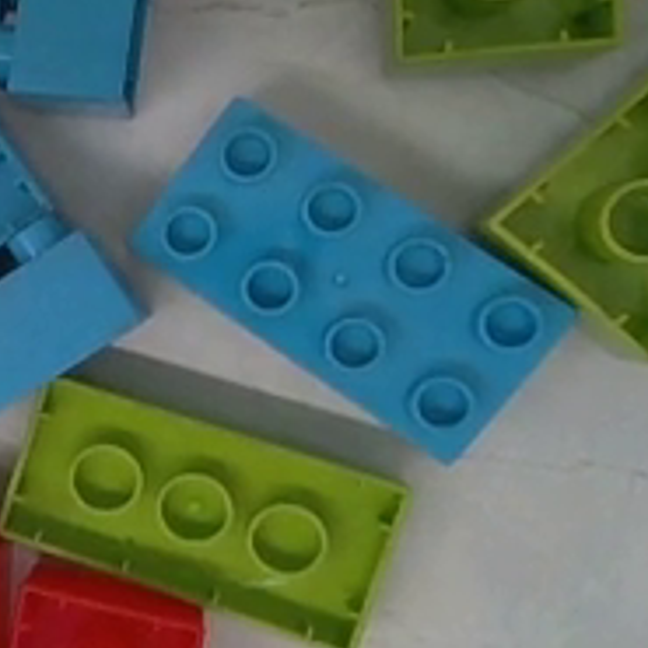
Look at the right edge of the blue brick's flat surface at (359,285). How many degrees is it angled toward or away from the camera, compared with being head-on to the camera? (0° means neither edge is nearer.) 6 degrees away from the camera
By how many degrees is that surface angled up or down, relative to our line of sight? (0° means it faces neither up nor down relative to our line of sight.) 1 degree up
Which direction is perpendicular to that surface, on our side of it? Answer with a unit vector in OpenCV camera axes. x=0.08, y=0.01, z=-1.00
